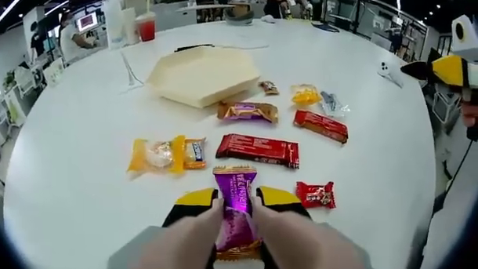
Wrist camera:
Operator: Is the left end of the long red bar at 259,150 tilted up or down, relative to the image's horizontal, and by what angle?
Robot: 10 deg up
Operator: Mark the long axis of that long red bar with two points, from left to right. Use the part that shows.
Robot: 218,142 and 300,156
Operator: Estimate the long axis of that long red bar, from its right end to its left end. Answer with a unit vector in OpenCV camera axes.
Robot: x=-0.98, y=-0.18, z=0.11
